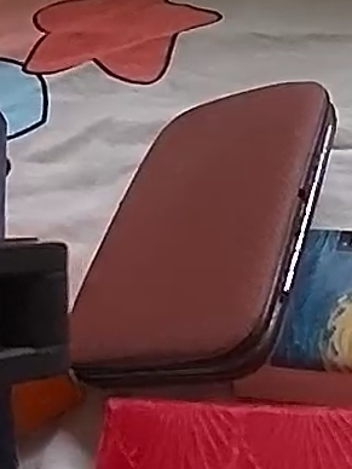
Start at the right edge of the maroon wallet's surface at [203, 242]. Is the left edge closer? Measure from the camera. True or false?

false

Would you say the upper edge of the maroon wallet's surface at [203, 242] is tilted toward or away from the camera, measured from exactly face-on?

away

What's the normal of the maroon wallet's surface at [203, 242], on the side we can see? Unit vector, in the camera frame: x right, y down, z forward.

[-0.46, -0.68, -0.57]

